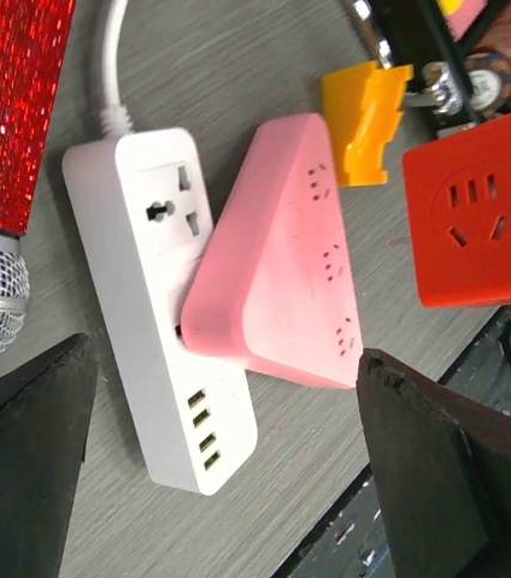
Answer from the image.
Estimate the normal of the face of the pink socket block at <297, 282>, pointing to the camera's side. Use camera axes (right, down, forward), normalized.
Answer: [0.84, -0.03, -0.54]
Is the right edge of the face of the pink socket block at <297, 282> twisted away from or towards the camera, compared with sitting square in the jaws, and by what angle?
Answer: away by 55°
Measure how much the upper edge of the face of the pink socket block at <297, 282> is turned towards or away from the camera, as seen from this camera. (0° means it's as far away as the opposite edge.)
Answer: away by 5°
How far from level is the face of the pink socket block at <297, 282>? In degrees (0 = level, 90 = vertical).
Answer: 22°
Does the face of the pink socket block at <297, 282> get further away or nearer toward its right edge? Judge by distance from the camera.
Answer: further away
